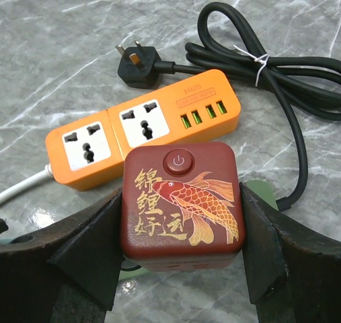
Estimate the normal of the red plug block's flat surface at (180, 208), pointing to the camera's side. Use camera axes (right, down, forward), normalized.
x=-0.13, y=-0.35, z=-0.93
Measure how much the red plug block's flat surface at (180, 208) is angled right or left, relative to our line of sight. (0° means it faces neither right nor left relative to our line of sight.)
6 degrees left
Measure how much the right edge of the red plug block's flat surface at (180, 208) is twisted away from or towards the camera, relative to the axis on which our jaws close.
3 degrees towards
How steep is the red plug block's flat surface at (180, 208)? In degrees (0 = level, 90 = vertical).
6 degrees
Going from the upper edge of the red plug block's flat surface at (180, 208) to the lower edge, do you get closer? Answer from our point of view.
Yes
